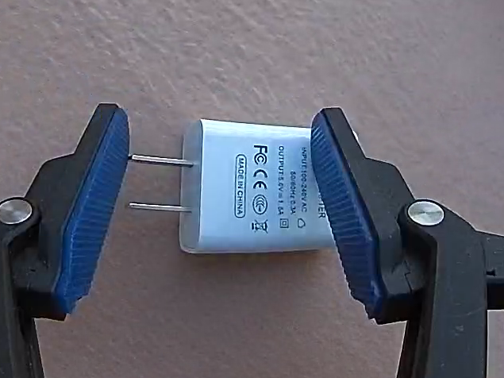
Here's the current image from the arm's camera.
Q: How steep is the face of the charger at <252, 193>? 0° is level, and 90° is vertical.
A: 5 degrees
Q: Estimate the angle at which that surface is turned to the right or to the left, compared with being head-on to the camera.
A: 23 degrees right
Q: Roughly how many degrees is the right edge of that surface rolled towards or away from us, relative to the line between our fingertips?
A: 18 degrees away
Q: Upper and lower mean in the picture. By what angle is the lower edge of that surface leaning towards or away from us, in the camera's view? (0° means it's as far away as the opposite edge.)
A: 6 degrees away
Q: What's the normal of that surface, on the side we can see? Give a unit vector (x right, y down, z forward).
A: (0.38, 0.08, -0.92)
